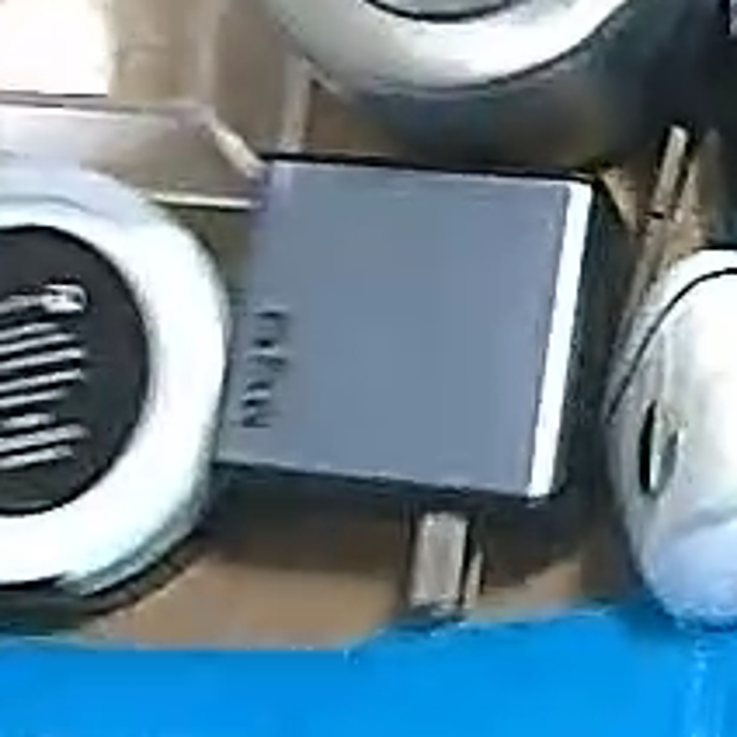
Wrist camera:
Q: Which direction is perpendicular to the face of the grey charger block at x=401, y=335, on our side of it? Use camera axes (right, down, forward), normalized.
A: x=-0.21, y=-0.25, z=-0.94
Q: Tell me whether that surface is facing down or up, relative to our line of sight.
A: up
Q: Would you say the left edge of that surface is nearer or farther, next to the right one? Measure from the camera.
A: farther
